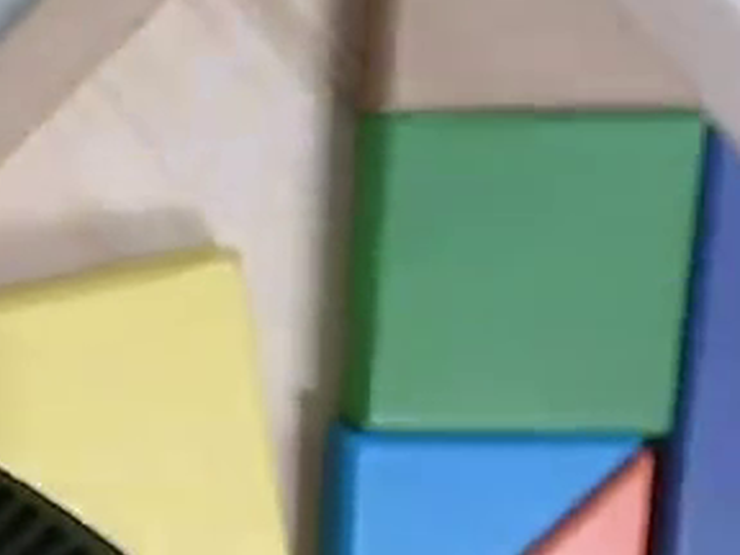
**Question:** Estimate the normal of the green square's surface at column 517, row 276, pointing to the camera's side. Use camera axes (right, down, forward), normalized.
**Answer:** [0.31, 0.21, -0.93]

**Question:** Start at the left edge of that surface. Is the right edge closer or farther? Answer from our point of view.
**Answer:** Farther

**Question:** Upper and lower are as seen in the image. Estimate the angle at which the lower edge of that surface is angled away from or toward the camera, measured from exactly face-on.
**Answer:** Away by 13 degrees

